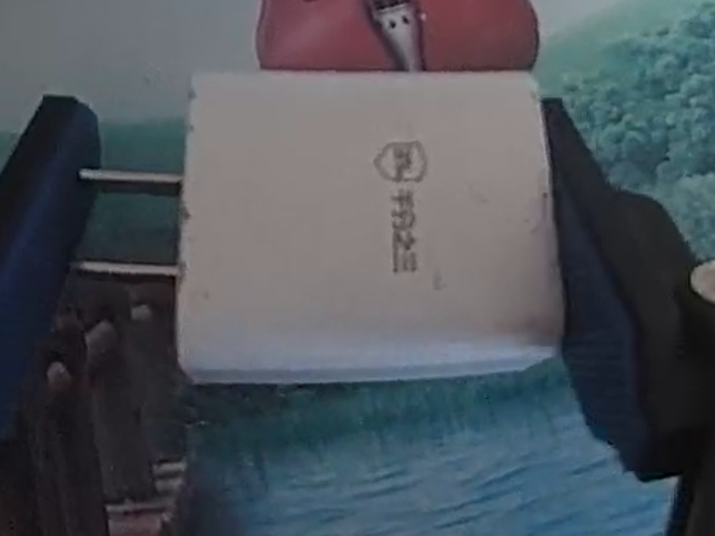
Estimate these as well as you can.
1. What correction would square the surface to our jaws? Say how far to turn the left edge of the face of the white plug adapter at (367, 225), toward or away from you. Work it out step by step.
Normal (right, down, forward): x=0.07, y=-0.22, z=-0.97
Line between the fingertips: x=1.00, y=-0.01, z=0.07
Result: 0°.
